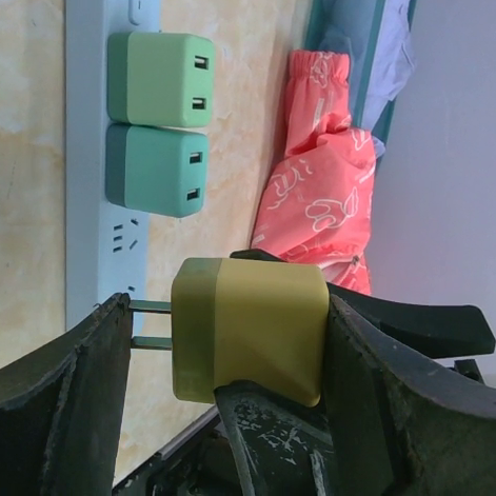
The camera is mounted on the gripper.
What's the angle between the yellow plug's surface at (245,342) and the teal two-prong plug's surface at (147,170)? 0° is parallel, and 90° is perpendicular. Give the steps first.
Normal (right, down, forward): [-0.02, 0.24, -0.97]
Other normal: [-0.38, 0.22, -0.90]
Result: 21 degrees.

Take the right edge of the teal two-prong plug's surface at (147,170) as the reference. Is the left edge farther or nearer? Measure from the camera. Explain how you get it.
Normal (right, down, forward): [-0.38, 0.22, -0.90]
Result: Farther.

